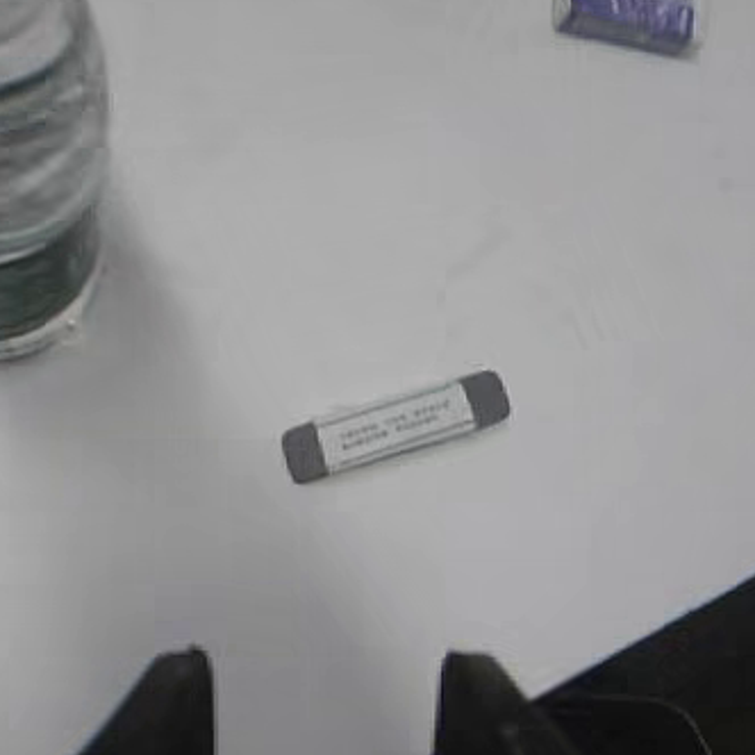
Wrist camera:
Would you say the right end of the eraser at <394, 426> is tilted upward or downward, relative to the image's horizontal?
up
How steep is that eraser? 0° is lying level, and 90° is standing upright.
0 deg
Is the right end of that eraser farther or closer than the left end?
farther
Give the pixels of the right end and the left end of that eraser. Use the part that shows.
<506, 393> and <285, 459>
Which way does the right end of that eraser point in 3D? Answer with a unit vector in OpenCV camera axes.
[0.91, -0.26, 0.32]
